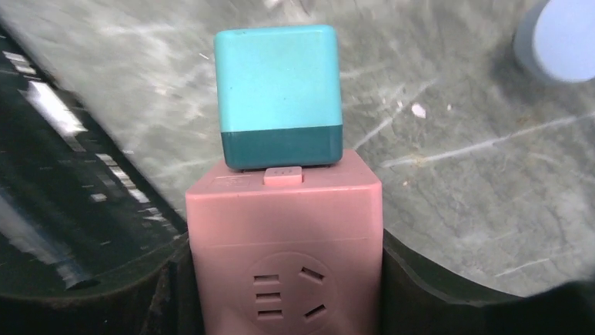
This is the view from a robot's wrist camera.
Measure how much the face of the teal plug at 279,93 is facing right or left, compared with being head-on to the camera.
4° left
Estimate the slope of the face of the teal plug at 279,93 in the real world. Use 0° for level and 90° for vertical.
4°
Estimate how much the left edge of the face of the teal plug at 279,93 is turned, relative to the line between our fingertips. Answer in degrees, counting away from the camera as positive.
-2
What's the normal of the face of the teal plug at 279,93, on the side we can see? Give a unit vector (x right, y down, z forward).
x=-0.01, y=0.12, z=-0.99
